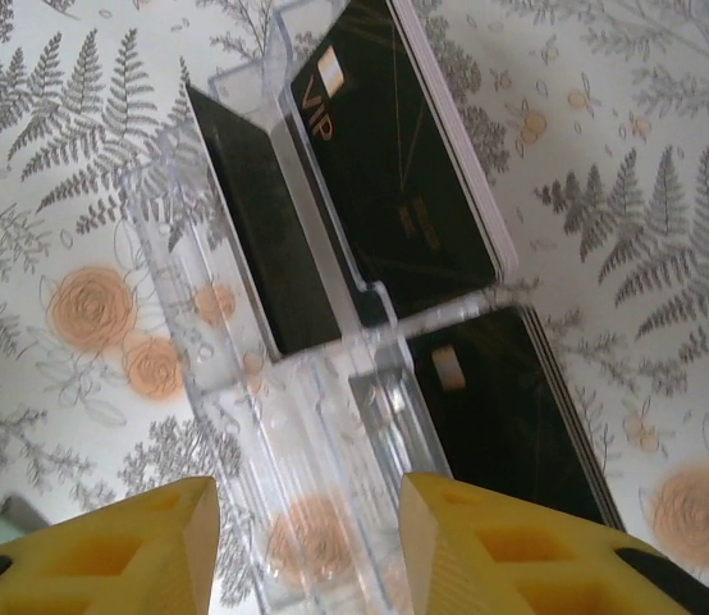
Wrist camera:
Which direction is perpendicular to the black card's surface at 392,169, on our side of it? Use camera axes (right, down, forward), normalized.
[-0.69, 0.20, -0.69]
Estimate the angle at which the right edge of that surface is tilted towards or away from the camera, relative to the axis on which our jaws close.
towards by 50°
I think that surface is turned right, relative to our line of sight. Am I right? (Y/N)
N
